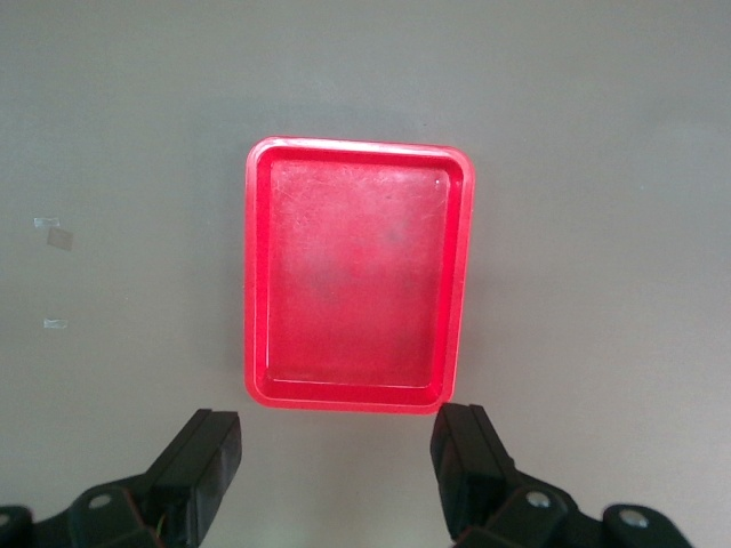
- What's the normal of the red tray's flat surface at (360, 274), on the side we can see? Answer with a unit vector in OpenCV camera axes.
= (0.00, 0.17, -0.98)
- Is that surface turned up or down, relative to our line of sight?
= down
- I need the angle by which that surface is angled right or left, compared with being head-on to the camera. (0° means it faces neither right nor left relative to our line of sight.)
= 1° left
